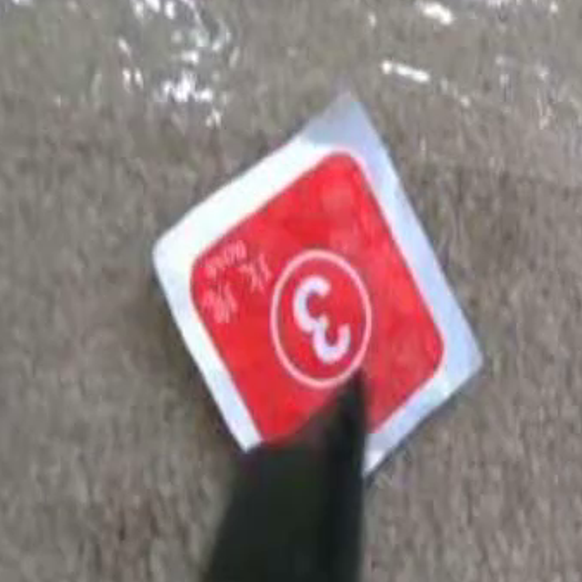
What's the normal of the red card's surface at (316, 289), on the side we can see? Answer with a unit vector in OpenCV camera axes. x=0.26, y=-0.17, z=-0.95
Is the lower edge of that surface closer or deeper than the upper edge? closer
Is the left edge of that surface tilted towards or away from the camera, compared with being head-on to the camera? towards
